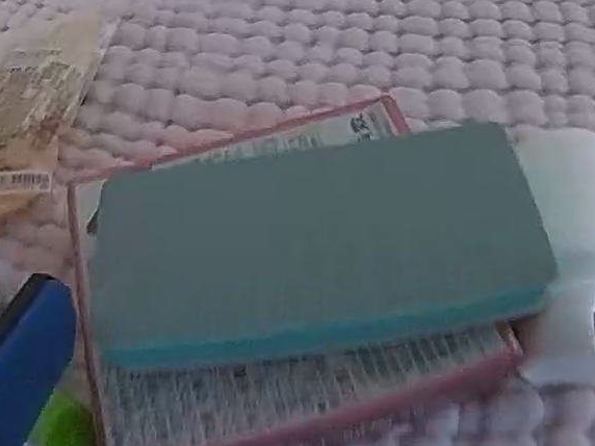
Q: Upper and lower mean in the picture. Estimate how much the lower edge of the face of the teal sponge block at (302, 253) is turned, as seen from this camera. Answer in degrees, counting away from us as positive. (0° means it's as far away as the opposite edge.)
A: -29
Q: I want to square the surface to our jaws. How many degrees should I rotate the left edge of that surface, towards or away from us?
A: turn it towards us by 4°
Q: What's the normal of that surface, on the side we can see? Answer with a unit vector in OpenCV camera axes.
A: x=-0.11, y=-0.52, z=-0.85
